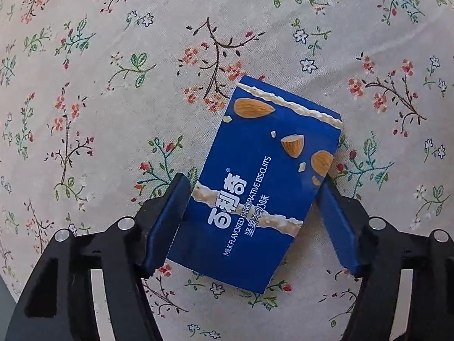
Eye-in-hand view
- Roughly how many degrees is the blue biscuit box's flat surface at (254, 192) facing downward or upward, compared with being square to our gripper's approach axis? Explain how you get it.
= Normal (right, down, forward): (-0.13, 0.12, -0.98)
Fingers: (0.09, -0.47, 0.88)
Result: 21° up
